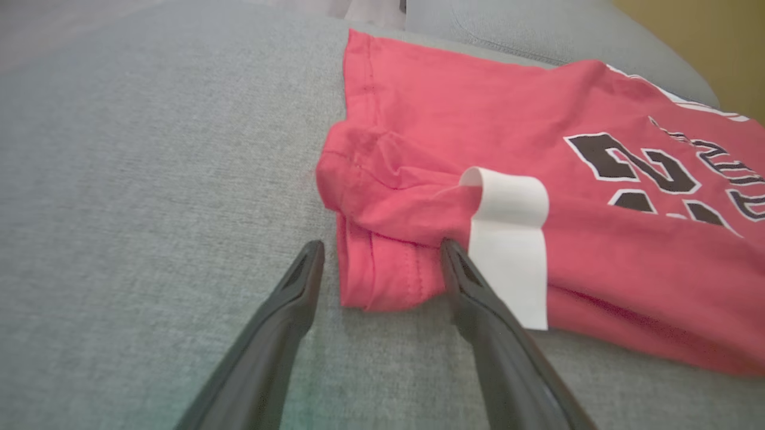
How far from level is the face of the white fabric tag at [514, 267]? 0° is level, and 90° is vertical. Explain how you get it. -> Normal (right, down, forward): [-0.01, -0.29, -0.96]
Up: [0.15, -0.60, -0.79]
Result: 22 deg
